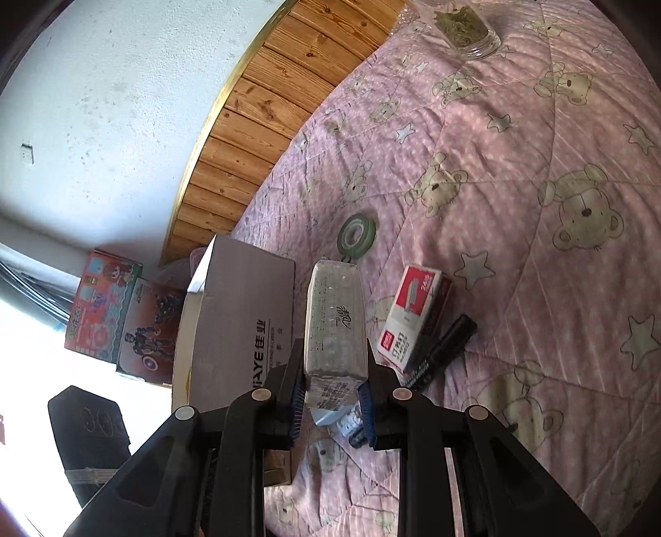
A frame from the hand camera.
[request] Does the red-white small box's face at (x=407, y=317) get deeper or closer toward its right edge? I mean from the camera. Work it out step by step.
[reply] Normal (right, down, forward): [-0.88, -0.28, -0.39]
Result: closer
